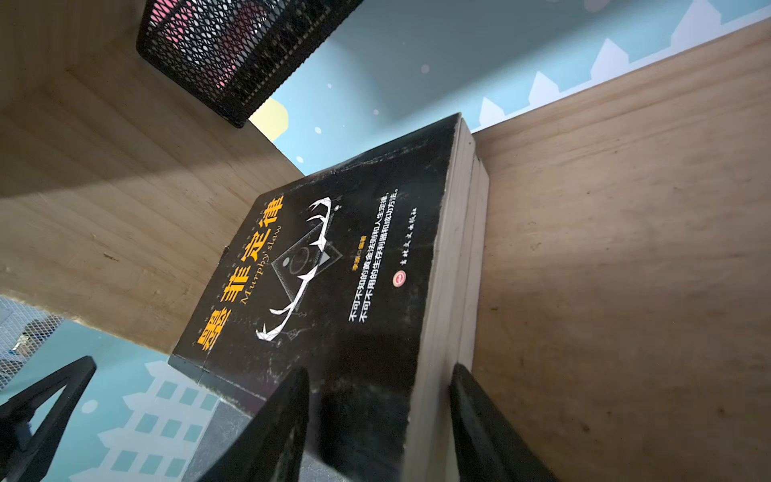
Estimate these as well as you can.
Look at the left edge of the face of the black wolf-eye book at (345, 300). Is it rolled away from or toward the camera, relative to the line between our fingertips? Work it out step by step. Normal (right, down, forward): [-0.58, -0.49, -0.65]
Line between the fingertips: [1.00, 0.00, 0.04]
Result: away
